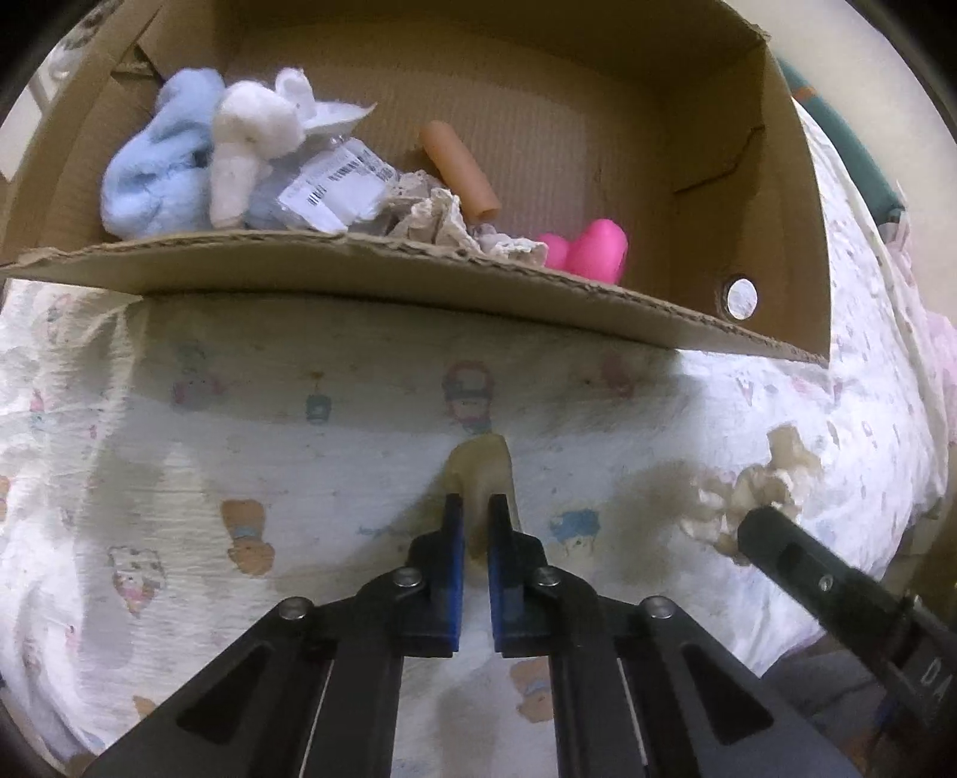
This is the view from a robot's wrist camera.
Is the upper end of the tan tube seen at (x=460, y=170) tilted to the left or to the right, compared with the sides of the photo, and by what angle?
left by 32 degrees

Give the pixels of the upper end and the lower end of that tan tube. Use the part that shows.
(x=428, y=122) and (x=490, y=220)

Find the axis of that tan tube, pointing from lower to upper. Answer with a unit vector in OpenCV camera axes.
[-0.45, -0.89, -0.09]

